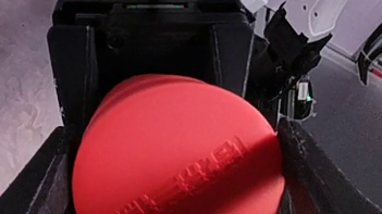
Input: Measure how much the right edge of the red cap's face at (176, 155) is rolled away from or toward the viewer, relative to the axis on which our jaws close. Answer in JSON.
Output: {"direction": "away", "degrees": 8}
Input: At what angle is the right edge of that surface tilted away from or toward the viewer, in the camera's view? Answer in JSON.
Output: {"direction": "away", "degrees": 8}
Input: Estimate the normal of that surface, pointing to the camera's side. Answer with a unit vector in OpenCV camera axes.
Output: x=0.17, y=0.01, z=-0.99
